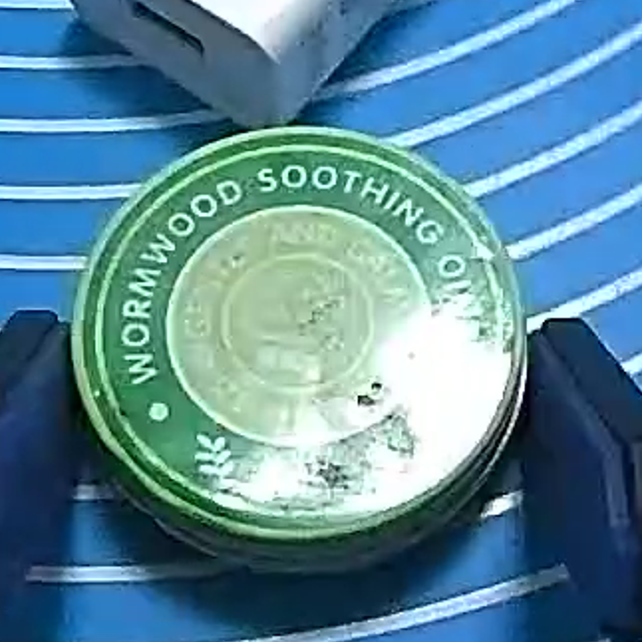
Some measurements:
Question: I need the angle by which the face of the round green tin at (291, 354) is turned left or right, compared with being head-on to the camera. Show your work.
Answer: Normal (right, down, forward): x=-0.04, y=-0.33, z=-0.94
Result: left by 3 degrees

